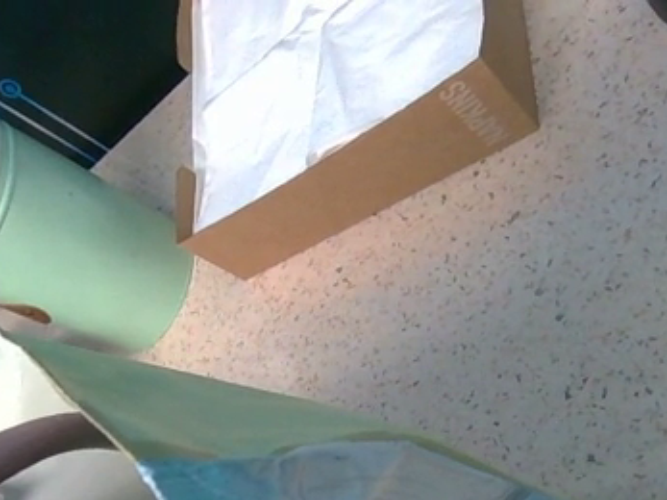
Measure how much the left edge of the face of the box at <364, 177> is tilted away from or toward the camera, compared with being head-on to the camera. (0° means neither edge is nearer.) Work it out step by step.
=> Normal (right, down, forward): (0.04, 0.84, -0.55)
Result: toward the camera by 5 deg
